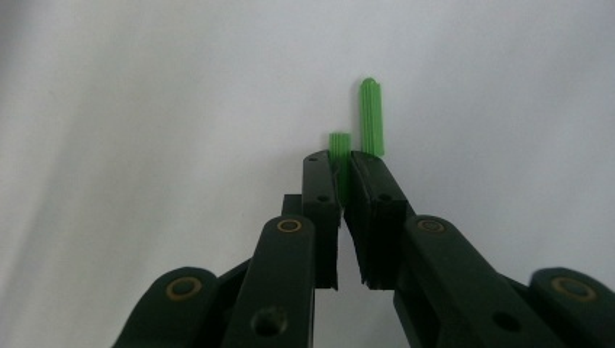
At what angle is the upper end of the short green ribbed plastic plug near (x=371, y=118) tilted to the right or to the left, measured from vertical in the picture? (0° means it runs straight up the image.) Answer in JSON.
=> {"direction": "left", "degrees": 2}
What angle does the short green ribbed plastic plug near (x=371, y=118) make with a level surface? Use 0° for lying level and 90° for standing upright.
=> 2°
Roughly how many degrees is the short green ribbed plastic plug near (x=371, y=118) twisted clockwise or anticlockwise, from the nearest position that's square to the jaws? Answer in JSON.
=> {"direction": "anticlockwise", "degrees": 4}
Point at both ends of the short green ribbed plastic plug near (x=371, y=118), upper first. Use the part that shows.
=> (x=369, y=78) and (x=372, y=156)
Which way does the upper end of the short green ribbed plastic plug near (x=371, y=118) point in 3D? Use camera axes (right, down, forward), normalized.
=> x=-0.08, y=-0.98, z=-0.18
